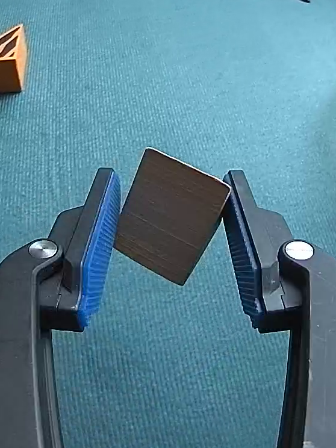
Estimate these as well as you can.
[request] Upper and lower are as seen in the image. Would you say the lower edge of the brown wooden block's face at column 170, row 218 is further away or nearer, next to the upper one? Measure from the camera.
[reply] Further away
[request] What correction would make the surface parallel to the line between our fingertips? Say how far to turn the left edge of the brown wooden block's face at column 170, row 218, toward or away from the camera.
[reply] Turn it toward the camera by 20°
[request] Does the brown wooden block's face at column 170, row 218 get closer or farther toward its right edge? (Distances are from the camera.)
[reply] Closer
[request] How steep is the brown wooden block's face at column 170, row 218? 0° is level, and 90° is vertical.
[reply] 50°
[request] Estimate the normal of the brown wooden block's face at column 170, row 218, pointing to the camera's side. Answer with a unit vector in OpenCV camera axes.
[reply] [-0.32, 0.32, -0.89]
